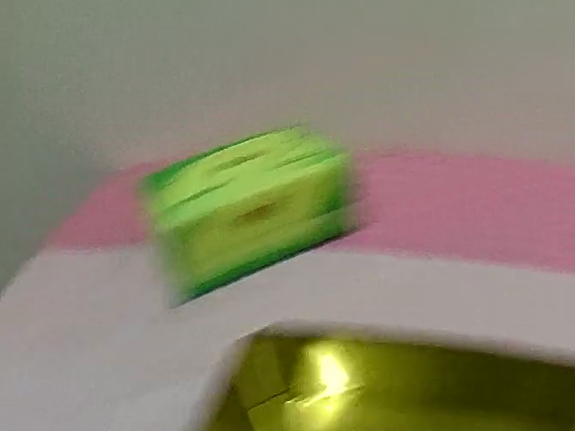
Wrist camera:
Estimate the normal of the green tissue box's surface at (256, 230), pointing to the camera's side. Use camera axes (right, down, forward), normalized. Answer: x=0.36, y=0.41, z=-0.84
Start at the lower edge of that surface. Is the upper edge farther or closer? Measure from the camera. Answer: Closer.
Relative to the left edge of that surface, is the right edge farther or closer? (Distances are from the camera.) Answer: Farther.
